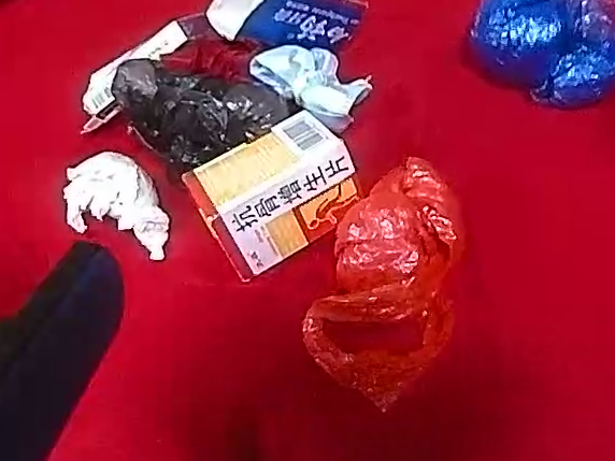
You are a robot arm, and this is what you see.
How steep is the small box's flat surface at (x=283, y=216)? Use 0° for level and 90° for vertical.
82 deg

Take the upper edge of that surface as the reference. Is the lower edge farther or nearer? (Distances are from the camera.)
Farther

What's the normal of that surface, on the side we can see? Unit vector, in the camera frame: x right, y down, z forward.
(0.38, 0.54, -0.75)

